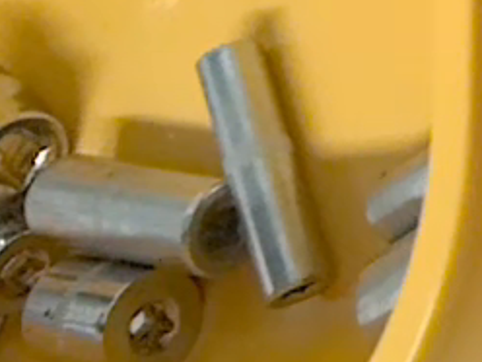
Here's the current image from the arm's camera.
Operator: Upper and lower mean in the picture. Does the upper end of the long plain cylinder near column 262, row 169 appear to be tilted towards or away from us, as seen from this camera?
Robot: away
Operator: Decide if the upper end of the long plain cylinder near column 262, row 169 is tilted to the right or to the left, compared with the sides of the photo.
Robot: left
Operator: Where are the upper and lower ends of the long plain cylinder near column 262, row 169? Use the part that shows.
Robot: column 229, row 41 and column 295, row 298
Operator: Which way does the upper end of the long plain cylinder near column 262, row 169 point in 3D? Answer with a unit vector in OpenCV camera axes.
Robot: (-0.26, -0.90, 0.35)
